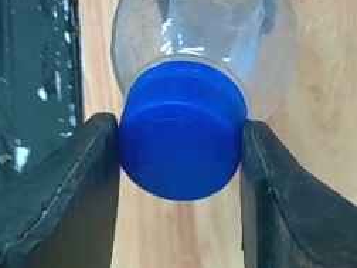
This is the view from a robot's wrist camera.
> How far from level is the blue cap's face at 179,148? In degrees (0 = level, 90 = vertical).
36 degrees
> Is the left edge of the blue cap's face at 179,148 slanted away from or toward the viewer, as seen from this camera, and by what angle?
away by 3 degrees
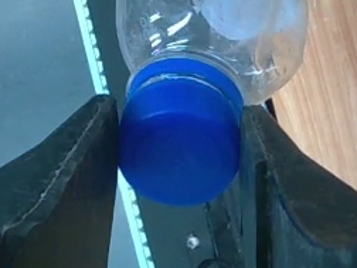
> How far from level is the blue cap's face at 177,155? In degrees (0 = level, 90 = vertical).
26 degrees
